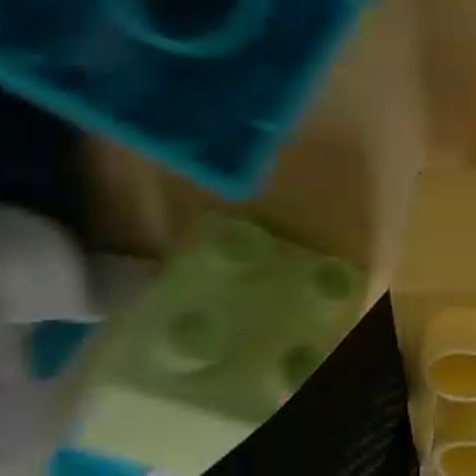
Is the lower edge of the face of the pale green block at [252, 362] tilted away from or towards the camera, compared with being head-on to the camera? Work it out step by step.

Normal (right, down, forward): (0.19, -0.53, -0.83)
Result: Towards the camera.

